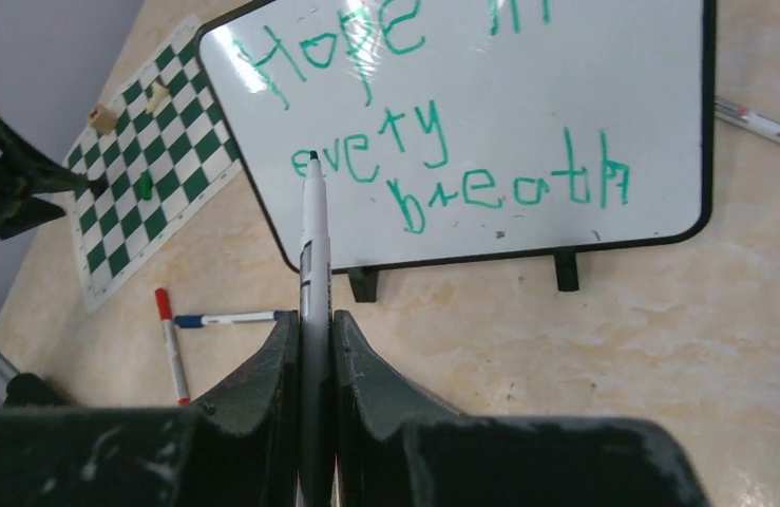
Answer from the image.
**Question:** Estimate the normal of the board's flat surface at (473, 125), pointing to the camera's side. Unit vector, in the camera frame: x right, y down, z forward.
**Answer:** [-0.27, 0.55, -0.79]

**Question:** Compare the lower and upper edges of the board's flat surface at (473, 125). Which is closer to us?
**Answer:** the upper edge

